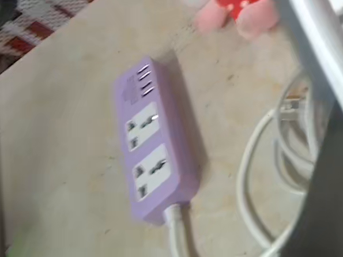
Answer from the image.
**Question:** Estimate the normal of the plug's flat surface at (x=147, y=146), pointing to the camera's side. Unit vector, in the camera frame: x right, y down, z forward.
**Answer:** (-0.60, -0.30, -0.74)

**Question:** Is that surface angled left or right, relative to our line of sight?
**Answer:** left

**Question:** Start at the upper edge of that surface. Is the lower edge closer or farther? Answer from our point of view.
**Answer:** closer

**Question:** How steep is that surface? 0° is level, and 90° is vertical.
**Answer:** 2 degrees

